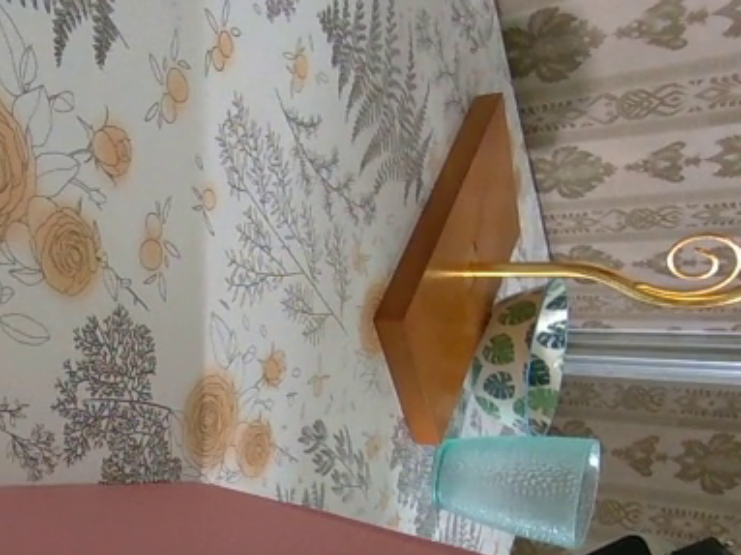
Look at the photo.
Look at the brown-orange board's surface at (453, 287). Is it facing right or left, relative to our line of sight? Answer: right
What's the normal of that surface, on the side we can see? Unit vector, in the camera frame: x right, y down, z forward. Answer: [0.92, 0.02, -0.39]
